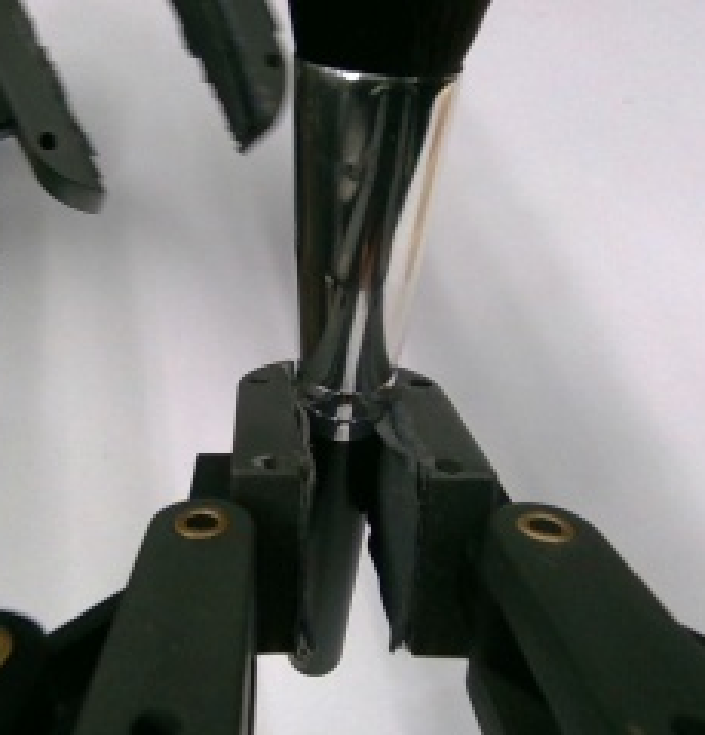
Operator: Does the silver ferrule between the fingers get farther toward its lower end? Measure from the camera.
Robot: Yep
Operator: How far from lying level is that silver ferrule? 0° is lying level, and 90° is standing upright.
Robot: 73 deg
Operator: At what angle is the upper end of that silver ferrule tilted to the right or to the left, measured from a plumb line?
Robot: Right by 7 deg
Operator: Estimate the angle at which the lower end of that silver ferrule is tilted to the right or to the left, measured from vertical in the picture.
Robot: Left by 4 deg
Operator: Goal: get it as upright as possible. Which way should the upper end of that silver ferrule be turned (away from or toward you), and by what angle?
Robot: Turn it toward me by 16 deg
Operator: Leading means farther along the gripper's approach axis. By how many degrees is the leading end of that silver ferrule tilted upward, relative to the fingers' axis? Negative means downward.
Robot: -68
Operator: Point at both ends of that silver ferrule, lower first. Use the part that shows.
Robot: x=343, y=440 and x=372, y=64
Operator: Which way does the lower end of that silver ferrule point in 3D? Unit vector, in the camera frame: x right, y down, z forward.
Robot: x=-0.06, y=0.77, z=0.63
